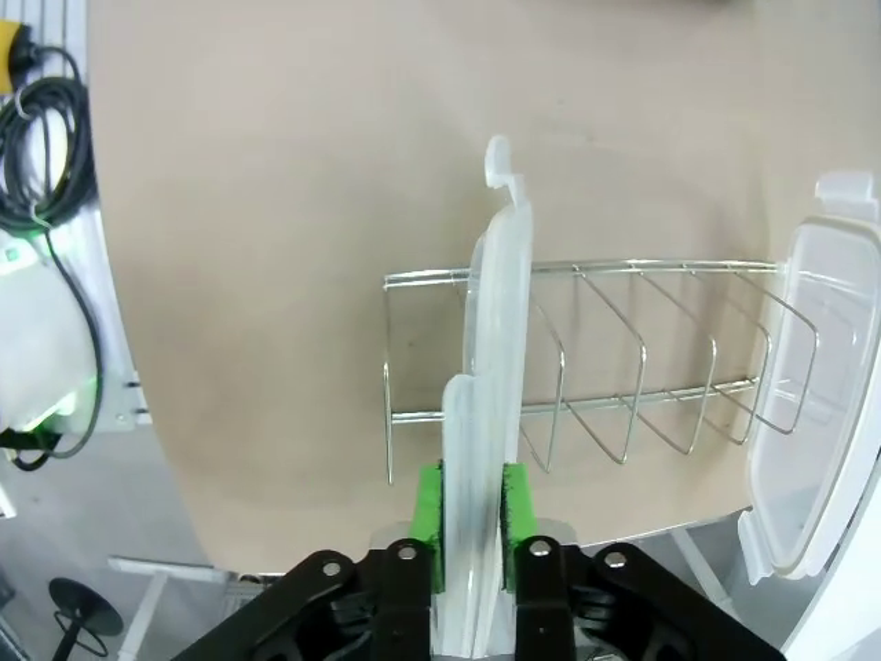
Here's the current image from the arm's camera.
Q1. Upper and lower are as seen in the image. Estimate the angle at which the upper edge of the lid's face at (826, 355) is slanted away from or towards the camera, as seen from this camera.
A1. 1° away.

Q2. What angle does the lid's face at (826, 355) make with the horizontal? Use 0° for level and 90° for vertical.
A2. 69°.

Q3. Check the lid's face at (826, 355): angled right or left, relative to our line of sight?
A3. Left.

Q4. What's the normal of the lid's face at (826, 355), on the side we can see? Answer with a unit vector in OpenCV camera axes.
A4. x=-0.95, y=0.00, z=0.31

